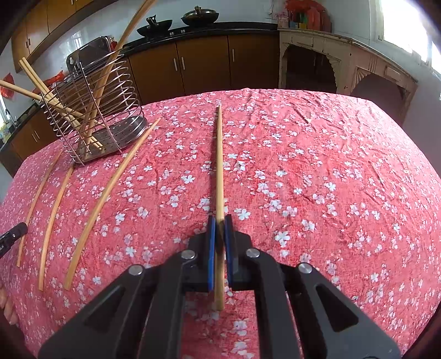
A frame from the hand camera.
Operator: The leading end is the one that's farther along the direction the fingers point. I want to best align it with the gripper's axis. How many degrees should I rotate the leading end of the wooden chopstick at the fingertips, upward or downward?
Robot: Turn it down by 35°.
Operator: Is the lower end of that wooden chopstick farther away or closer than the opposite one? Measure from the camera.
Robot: Closer.
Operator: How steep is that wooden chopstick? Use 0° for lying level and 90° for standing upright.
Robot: 0°.
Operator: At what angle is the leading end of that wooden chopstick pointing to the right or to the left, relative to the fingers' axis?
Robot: 0°.
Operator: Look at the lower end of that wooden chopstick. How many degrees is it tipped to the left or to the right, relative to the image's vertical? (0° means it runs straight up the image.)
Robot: 0°.
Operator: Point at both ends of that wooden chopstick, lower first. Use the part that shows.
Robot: (219, 310) and (219, 104)
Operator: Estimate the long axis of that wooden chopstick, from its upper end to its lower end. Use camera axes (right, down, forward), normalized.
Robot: x=0.00, y=0.76, z=-0.65
